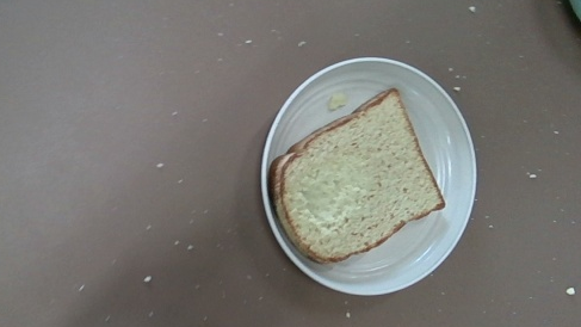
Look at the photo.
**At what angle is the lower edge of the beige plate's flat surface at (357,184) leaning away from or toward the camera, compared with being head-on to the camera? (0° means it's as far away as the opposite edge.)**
0°

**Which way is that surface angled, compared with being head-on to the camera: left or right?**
Right

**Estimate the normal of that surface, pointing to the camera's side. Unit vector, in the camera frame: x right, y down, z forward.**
x=0.37, y=-0.05, z=-0.93

